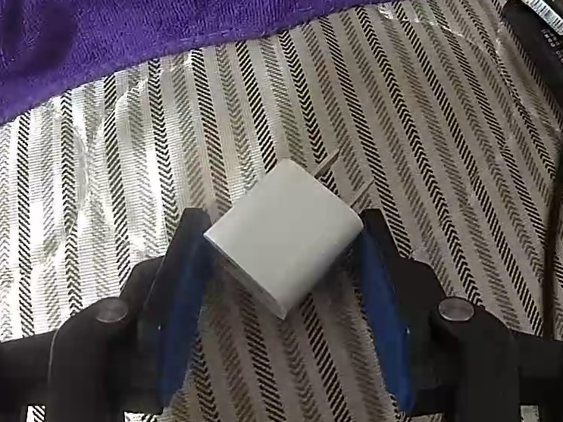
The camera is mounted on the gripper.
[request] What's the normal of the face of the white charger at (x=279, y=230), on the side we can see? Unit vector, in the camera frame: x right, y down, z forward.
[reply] x=0.06, y=-0.30, z=-0.95
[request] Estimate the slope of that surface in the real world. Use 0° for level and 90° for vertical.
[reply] 1 degree.
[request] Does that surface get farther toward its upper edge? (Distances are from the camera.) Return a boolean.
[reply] True
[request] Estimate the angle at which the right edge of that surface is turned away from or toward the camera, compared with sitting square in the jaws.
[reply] 3 degrees away.
